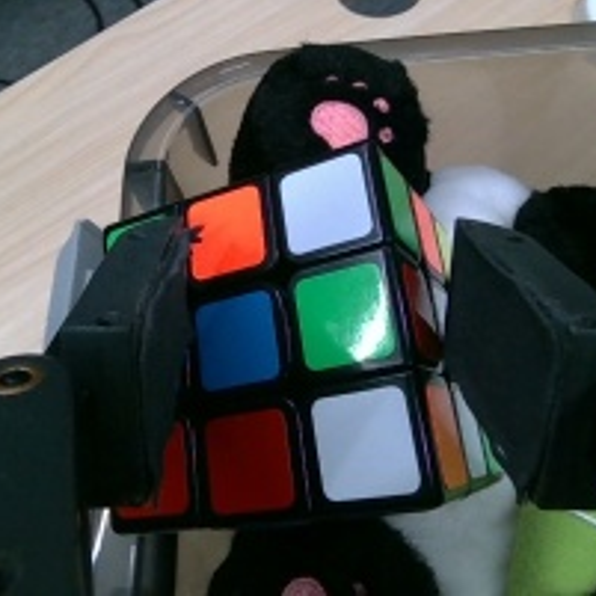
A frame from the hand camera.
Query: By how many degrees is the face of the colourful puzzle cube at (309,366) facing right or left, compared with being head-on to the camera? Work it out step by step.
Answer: Normal (right, down, forward): (-0.40, -0.14, -0.91)
Result: Left by 23°
